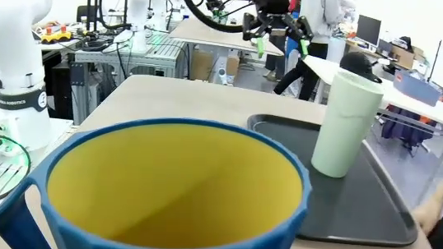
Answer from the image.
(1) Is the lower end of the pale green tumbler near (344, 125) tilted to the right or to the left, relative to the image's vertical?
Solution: Left
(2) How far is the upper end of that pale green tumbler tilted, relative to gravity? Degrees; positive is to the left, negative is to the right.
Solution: 0
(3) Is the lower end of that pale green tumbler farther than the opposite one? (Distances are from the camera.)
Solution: Yep
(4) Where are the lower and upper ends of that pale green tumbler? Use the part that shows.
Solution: (325, 174) and (360, 75)
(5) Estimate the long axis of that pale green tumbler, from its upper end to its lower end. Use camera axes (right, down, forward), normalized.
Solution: (-0.12, 0.87, 0.48)
